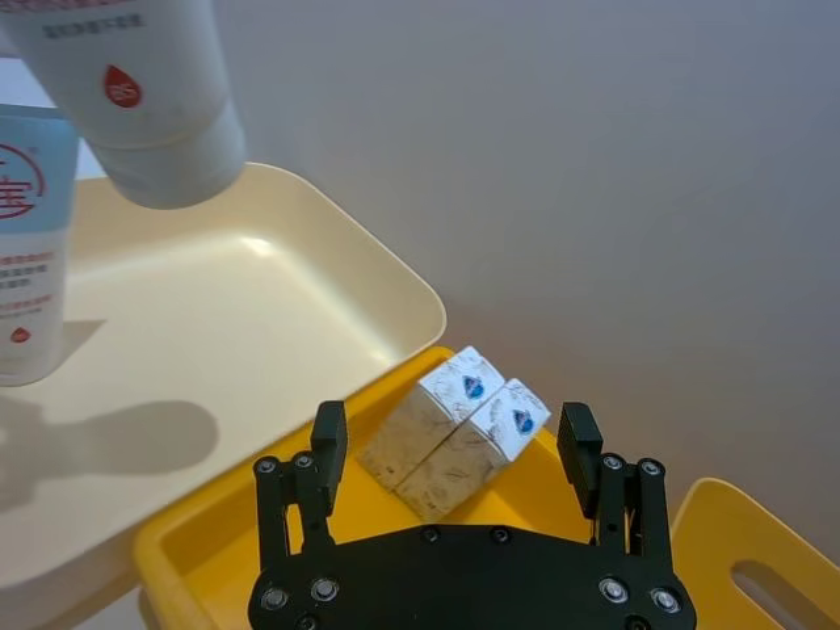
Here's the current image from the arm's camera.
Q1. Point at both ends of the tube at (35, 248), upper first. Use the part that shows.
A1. (46, 107) and (25, 384)

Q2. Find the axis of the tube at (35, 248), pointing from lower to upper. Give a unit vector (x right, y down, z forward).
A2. (0.39, -0.81, -0.44)

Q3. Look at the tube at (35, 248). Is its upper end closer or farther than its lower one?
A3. Closer.

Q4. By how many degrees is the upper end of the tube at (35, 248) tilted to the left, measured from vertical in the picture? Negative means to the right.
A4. -4

